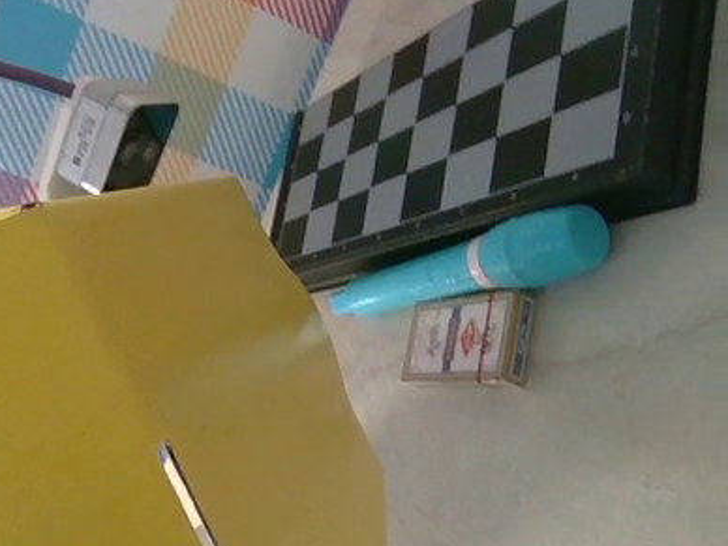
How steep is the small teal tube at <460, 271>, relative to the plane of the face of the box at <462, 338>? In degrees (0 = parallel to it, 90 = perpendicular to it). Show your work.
Ends: right <608, 230>; left <331, 306>
Axis, left to right (right, down, forward): x=0.60, y=-0.20, z=-0.78
Other normal: x=-0.76, y=-0.32, z=-0.57
Result: 3°
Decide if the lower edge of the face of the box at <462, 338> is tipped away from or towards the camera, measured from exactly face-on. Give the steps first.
Normal (right, down, forward): x=-0.76, y=-0.32, z=-0.57
Result: towards
